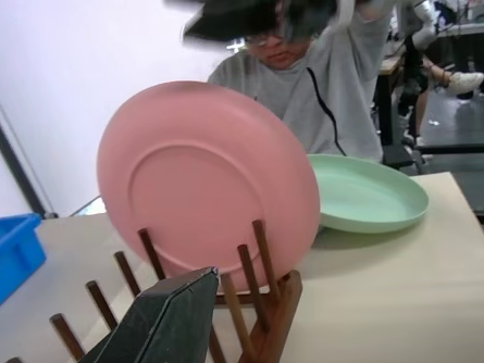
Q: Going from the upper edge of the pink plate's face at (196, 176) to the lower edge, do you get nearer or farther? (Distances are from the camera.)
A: farther
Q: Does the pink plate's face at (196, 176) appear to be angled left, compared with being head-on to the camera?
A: yes
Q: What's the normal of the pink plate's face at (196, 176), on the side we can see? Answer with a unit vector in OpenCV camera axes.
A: [-0.29, 0.38, -0.88]
